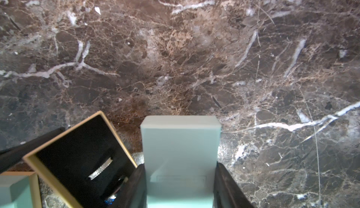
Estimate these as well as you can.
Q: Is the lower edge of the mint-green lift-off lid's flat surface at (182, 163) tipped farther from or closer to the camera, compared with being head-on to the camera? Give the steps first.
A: Normal (right, down, forward): [0.02, 0.25, -0.97]
Result: Farther.
